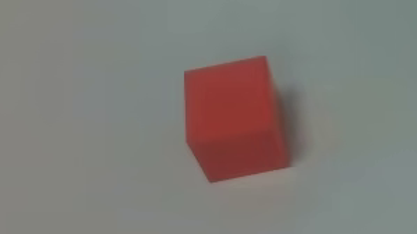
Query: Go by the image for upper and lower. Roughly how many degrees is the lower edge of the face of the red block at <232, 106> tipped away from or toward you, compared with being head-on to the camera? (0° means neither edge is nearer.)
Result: 29 deg toward
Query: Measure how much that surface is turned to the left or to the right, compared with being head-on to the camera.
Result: 14 deg left
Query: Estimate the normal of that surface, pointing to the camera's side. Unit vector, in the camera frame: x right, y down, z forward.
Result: x=-0.24, y=-0.47, z=-0.85
